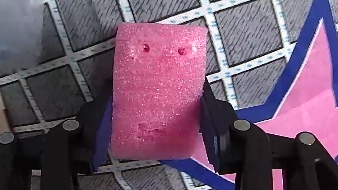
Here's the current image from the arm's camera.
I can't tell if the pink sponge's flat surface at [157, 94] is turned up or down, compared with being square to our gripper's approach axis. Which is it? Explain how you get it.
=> Normal (right, down, forward): x=0.08, y=0.29, z=-0.95
Fingers: x=-0.05, y=-0.54, z=0.84
Result: up
